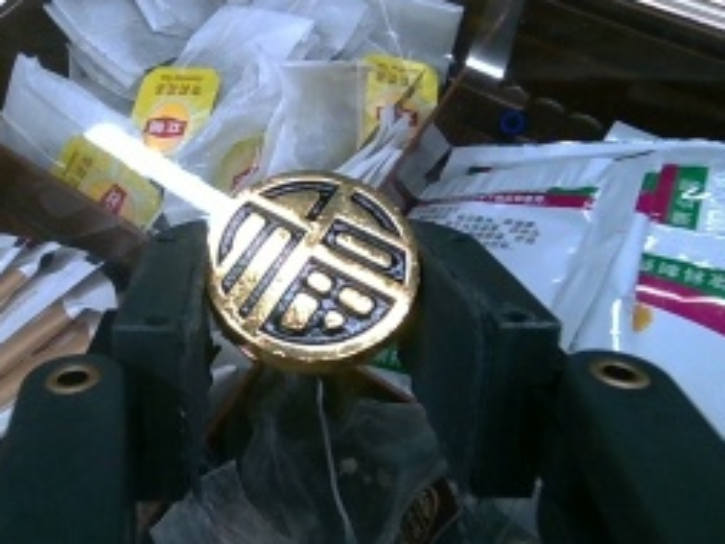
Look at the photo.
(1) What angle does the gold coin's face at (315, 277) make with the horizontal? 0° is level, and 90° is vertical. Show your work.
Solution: Normal (right, down, forward): [0.08, -0.49, -0.87]
Up: [0.10, -0.50, -0.86]
Result: 2°.
